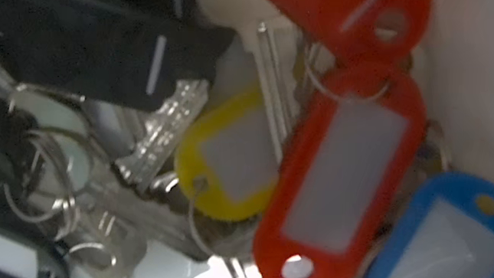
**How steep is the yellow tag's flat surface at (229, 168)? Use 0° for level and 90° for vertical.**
3°

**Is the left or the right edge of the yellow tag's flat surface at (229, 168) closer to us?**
the right edge

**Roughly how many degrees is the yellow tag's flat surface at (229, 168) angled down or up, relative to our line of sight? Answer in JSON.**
{"direction": "down", "degrees": 19}

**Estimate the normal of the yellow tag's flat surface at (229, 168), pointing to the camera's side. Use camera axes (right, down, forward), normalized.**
(-0.17, 0.28, -0.95)

